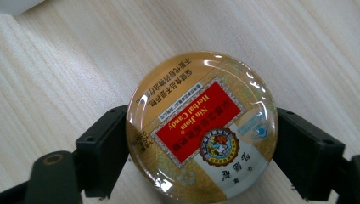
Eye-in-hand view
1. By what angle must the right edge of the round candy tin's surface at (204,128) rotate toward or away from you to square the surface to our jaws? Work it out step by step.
Normal (right, down, forward): [0.01, 0.01, -1.00]
Line between the fingertips: [1.00, 0.01, 0.01]
Result: 0°
